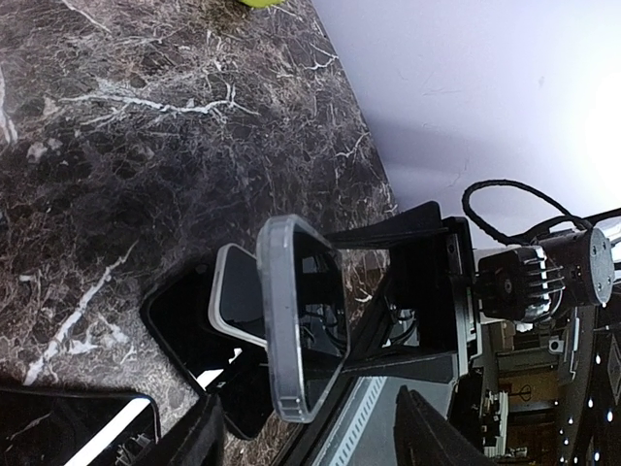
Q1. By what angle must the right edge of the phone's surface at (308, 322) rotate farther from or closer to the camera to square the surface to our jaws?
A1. turn it closer to the camera by 77°

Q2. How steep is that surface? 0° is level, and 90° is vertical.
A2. 24°

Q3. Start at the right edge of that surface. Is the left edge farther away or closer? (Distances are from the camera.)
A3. closer

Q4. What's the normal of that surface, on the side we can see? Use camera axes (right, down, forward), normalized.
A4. [0.98, -0.11, -0.19]

